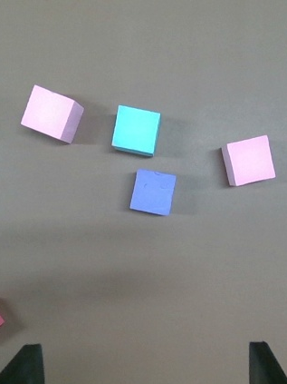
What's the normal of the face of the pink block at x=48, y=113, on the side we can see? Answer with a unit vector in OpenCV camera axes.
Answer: x=-0.06, y=0.01, z=-1.00
